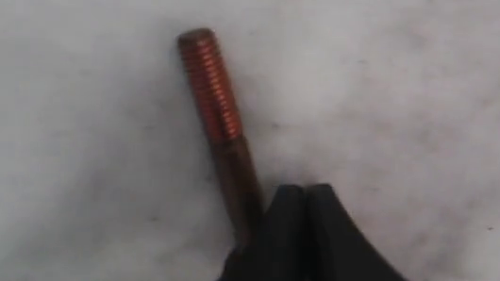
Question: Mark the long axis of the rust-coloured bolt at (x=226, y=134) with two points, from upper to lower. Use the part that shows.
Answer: (x=195, y=30) and (x=257, y=242)

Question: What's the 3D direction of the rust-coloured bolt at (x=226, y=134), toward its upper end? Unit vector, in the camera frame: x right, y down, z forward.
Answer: [-0.24, -0.87, -0.44]

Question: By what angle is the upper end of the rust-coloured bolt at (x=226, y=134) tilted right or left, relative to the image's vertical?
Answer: left by 16°

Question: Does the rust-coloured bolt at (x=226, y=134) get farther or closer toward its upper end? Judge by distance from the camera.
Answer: closer

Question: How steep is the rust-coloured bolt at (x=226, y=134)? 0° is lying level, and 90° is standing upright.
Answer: 2°

